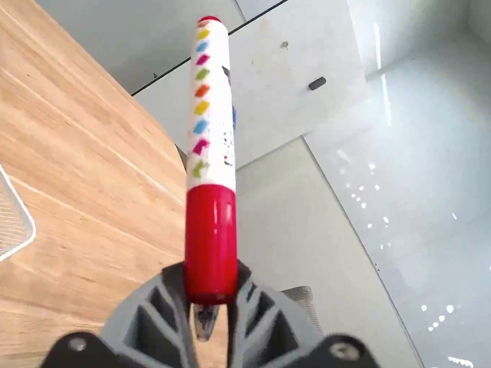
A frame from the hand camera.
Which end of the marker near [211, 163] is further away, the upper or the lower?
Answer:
Upper
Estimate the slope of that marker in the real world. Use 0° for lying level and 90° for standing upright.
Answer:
17 degrees
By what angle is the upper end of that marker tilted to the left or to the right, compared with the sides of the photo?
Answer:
0 degrees
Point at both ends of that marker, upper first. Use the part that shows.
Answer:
[212, 16] and [210, 307]
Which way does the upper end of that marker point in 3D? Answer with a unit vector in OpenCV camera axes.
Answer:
(-0.04, -0.87, 0.49)
